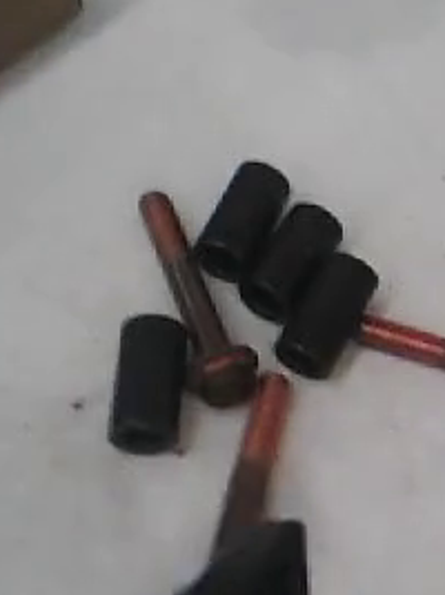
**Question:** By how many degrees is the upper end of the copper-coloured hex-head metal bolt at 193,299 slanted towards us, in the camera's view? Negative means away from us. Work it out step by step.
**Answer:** Ends: upper 148,192; lower 236,404
Axis, lower to upper (right, down, forward): [-0.32, -0.77, 0.55]
Result: -34

